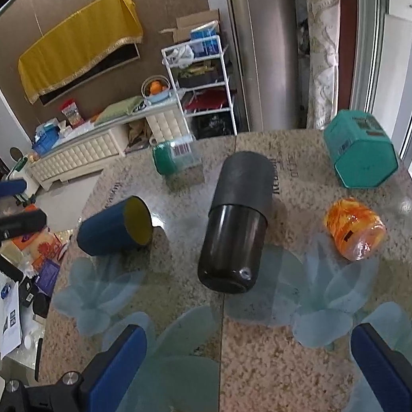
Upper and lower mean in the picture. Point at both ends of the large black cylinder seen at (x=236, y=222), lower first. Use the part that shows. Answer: (x=223, y=292) and (x=250, y=151)
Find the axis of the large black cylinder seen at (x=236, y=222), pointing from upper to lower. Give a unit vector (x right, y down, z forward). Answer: [-0.22, 0.84, -0.50]
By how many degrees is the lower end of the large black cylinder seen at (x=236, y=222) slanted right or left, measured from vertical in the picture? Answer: Left by 11 degrees.
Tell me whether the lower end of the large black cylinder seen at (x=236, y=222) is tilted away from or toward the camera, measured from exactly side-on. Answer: Toward.
